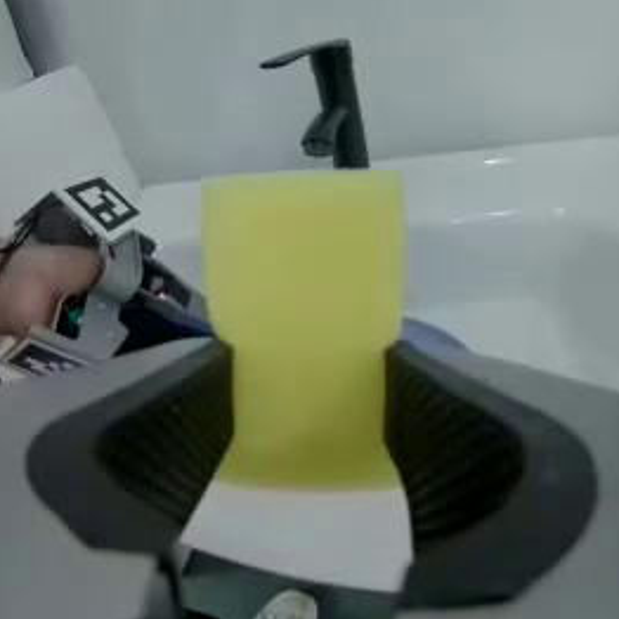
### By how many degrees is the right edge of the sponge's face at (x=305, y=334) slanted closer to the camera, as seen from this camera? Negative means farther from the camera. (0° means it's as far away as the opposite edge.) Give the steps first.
Normal (right, down, forward): x=-0.05, y=0.30, z=-0.95
Result: 4

